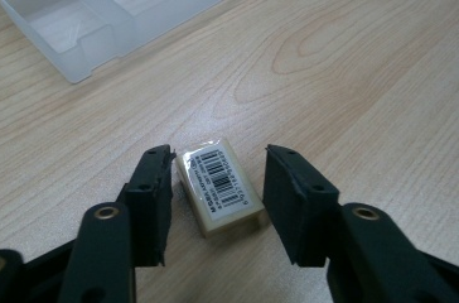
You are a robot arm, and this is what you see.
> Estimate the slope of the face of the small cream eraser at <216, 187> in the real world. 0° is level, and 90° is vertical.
0°
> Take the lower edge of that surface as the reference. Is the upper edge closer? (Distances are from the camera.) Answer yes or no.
no
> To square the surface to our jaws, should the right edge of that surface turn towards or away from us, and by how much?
turn it towards us by 1°
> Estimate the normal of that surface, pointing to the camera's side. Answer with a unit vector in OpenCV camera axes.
x=0.13, y=-0.47, z=-0.87
